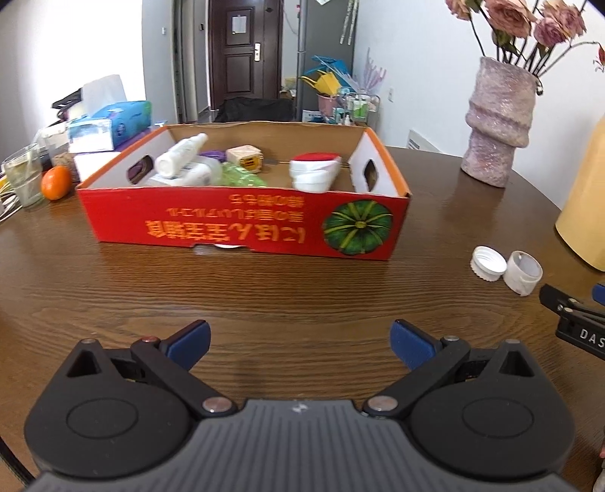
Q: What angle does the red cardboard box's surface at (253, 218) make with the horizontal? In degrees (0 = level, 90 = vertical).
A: 87°
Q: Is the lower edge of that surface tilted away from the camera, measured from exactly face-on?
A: yes
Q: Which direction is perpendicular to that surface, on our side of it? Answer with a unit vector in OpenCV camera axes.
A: x=-0.05, y=0.67, z=-0.74
